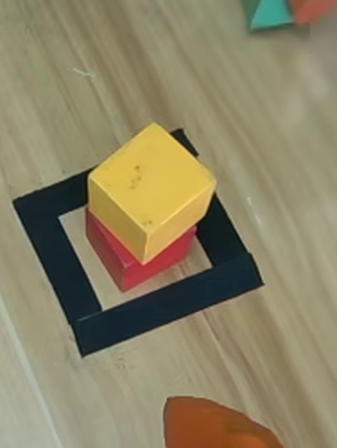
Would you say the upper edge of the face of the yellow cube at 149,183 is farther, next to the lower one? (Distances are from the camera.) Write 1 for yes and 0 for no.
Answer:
1
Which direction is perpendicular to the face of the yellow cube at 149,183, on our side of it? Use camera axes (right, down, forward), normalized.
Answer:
[0.11, -0.42, -0.90]
